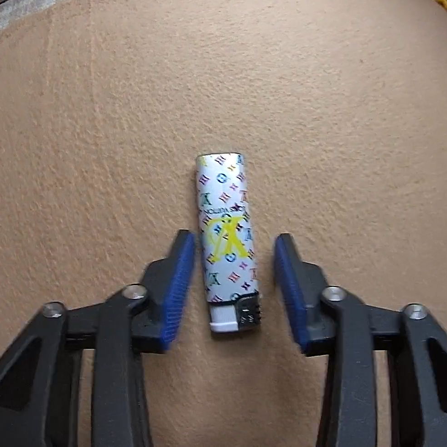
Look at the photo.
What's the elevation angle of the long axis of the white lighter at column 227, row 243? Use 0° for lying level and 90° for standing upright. 1 degree
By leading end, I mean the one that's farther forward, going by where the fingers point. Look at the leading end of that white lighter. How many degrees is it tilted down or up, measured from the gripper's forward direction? 57 degrees up
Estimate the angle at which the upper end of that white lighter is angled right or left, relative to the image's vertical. 4 degrees left
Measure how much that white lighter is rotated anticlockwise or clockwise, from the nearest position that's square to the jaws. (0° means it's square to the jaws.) 5 degrees anticlockwise
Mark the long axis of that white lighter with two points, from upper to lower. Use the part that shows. column 221, row 153 and column 235, row 333
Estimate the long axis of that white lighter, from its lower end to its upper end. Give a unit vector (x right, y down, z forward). (-0.07, -0.99, 0.08)
